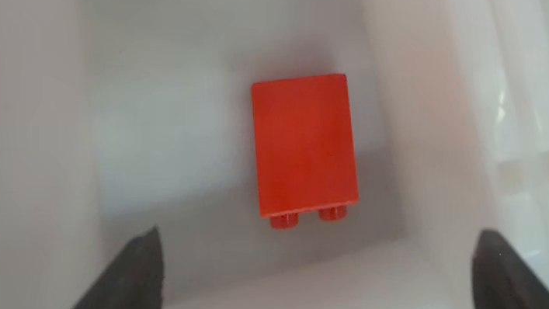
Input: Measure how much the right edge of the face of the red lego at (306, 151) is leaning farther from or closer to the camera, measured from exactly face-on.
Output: 6° farther from the camera.
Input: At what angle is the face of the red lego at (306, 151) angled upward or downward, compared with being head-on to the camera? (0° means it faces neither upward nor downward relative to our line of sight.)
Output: 8° downward.
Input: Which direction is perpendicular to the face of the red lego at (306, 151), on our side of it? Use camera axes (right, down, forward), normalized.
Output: [0.04, 0.14, -0.99]
